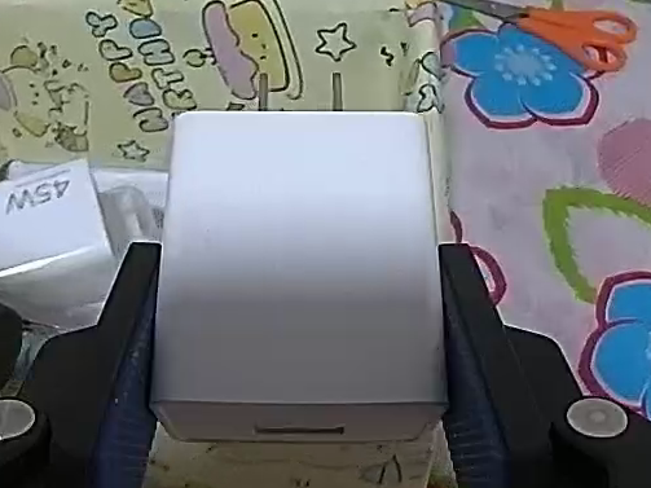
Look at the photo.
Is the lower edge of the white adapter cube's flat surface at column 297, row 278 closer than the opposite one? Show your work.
Normal (right, down, forward): (0.00, -0.39, -0.92)
Result: yes

